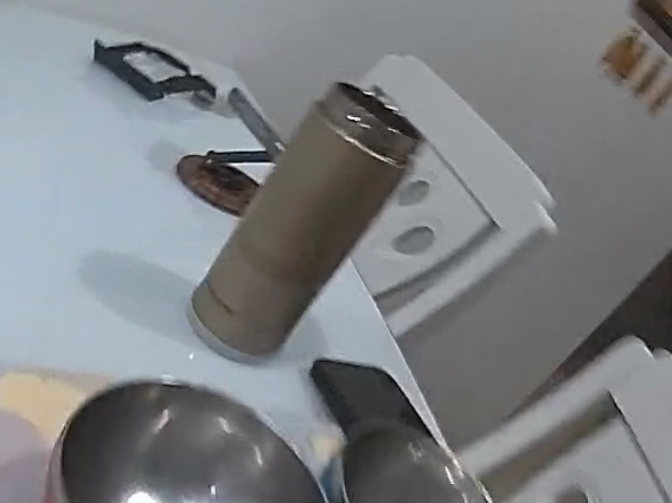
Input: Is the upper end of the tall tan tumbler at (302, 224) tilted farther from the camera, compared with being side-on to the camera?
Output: no
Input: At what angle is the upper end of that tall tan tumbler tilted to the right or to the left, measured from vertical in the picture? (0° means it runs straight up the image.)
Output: to the right by 33°
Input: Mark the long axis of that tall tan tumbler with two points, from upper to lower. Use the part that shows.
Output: (383, 98) and (221, 351)
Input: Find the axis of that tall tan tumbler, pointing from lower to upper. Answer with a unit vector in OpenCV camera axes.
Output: x=0.53, y=-0.77, z=-0.37
